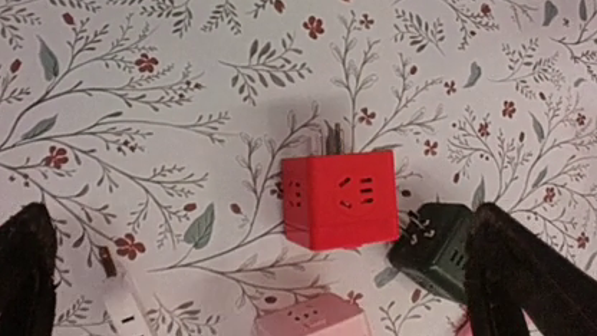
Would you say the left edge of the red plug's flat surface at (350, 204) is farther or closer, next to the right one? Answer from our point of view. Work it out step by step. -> Normal (right, down, forward): [0.31, -0.01, -0.95]
Result: closer
